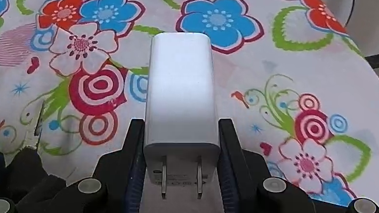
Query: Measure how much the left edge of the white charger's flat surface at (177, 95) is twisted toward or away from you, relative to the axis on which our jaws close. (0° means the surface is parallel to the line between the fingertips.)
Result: Away by 3°.
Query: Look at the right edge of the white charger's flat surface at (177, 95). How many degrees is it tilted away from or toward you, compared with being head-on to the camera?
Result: Toward by 4°.
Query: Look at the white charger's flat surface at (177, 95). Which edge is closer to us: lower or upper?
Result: Lower.
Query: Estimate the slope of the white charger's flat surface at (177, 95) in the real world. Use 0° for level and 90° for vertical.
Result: 3°.
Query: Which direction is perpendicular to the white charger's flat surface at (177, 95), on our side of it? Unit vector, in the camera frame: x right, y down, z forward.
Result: (-0.03, -0.52, -0.85)
